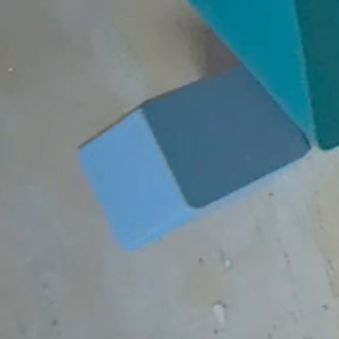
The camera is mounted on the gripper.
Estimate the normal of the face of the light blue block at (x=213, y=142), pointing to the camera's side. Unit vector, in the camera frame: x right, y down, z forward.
(0.40, -0.27, -0.88)
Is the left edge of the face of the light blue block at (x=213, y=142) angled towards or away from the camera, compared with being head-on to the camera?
towards
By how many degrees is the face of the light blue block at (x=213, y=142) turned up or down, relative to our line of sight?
up by 18°
